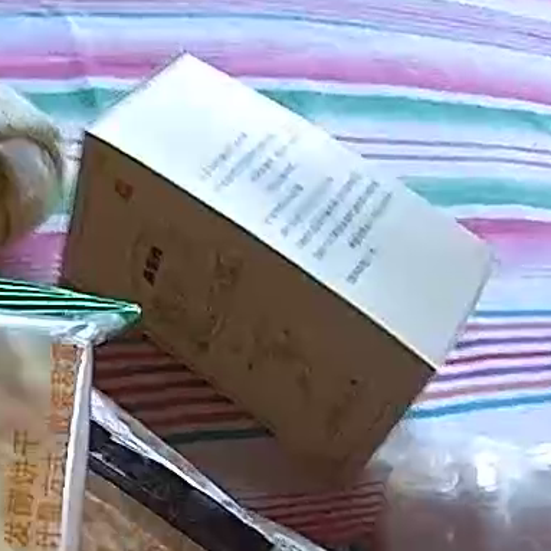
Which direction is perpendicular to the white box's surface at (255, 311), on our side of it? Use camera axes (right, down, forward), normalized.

[-0.46, 0.49, -0.74]

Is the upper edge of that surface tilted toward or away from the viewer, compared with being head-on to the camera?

toward the viewer

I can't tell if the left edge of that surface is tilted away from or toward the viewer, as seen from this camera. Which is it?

away from the viewer

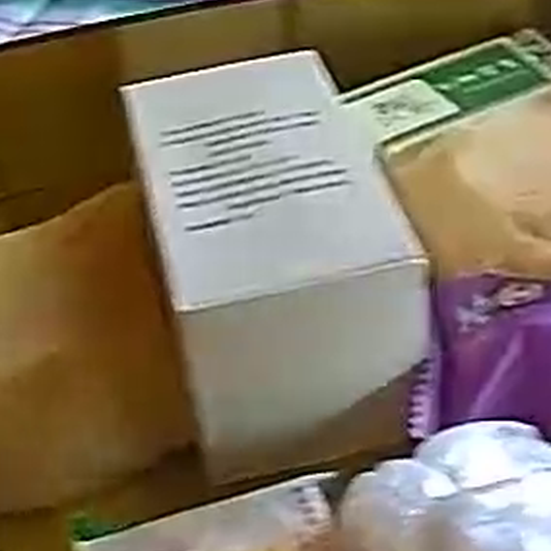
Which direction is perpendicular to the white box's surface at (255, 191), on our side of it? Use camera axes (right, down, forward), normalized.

[-0.10, -0.78, -0.62]

